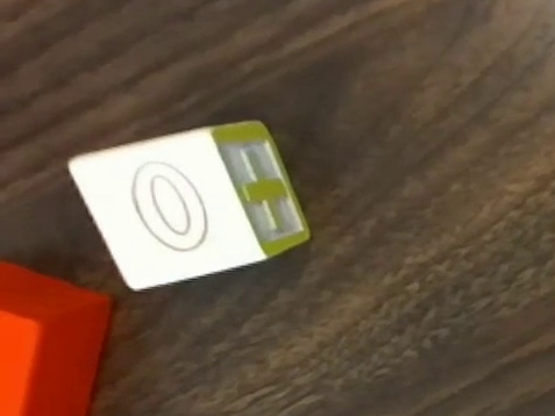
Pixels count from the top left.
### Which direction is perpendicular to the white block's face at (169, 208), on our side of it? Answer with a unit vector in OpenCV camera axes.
x=-0.37, y=0.15, z=-0.92

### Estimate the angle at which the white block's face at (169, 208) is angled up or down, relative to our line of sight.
10 deg down

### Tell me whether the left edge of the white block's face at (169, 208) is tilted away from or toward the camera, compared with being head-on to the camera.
Away

